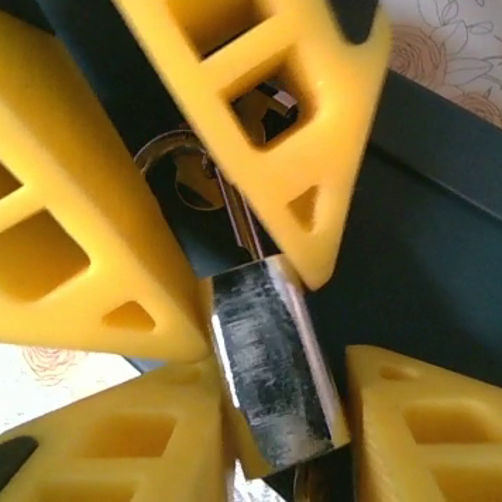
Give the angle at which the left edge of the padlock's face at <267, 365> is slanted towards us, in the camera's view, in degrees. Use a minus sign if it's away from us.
-2
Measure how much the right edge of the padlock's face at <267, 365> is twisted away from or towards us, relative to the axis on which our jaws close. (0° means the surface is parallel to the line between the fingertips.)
0°.
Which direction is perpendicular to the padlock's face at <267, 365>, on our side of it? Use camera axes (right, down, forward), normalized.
(-0.06, -0.06, -1.00)
